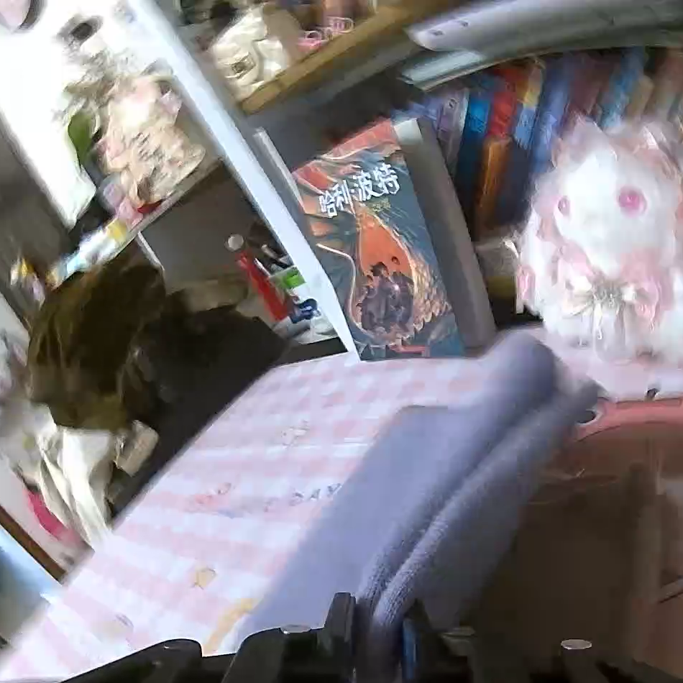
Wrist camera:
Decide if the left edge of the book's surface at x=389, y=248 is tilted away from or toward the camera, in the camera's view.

Away

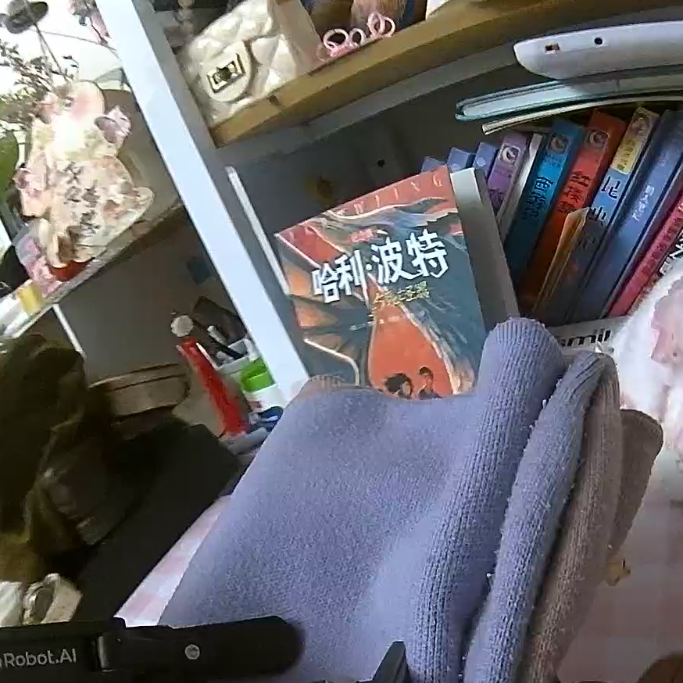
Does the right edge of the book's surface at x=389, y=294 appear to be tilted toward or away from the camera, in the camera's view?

Toward

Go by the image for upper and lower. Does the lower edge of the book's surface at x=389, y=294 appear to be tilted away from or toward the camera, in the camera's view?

Away

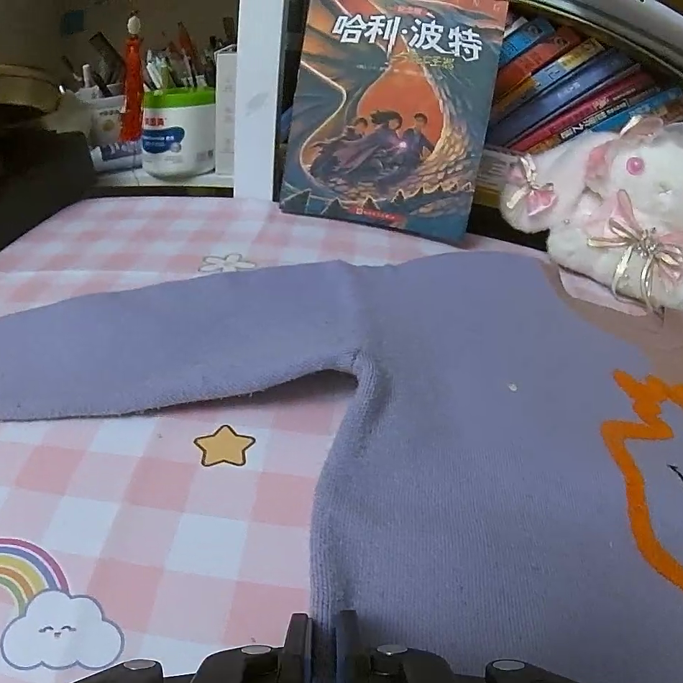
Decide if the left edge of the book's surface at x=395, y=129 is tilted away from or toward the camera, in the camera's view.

Away

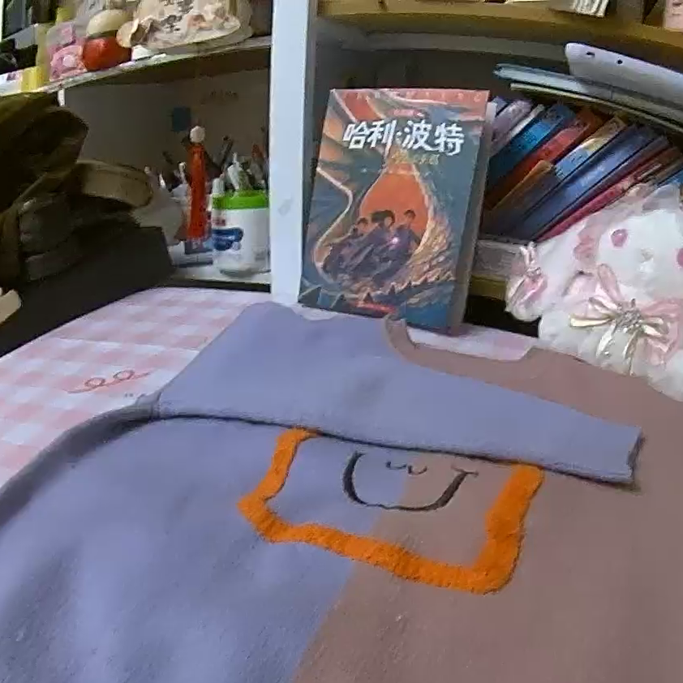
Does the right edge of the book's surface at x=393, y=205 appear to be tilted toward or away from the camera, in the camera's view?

Toward

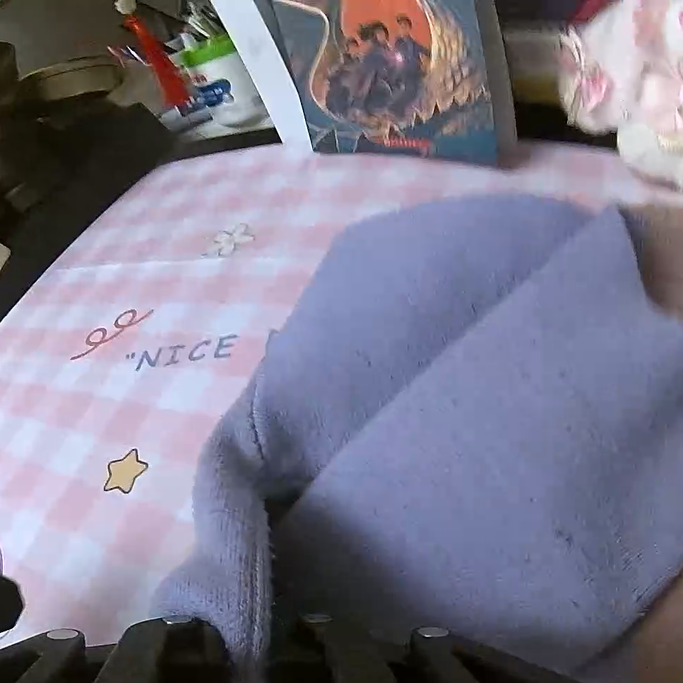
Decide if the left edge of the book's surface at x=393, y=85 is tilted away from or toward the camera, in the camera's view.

Away

